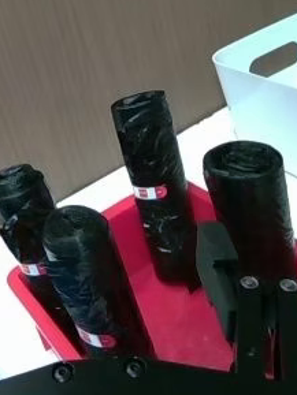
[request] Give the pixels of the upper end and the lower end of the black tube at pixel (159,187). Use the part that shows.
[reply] (139,94) and (180,289)
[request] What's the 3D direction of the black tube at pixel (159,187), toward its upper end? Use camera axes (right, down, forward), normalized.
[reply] x=-0.18, y=-0.89, z=-0.42
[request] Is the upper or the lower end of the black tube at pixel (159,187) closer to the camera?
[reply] upper
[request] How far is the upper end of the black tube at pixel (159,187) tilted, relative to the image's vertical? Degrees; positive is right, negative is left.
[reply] -12
